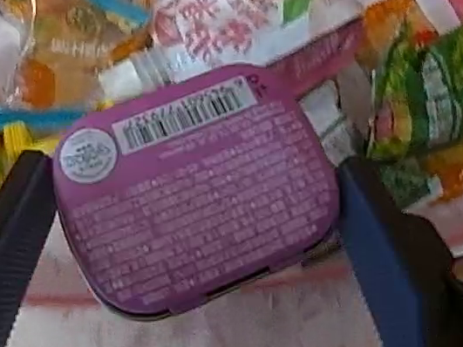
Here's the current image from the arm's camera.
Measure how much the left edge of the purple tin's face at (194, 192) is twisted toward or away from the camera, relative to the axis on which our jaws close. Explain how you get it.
Normal (right, down, forward): [0.04, -0.29, -0.96]
Line between the fingertips: [1.00, -0.01, 0.09]
Result: Away from the camera by 2 deg
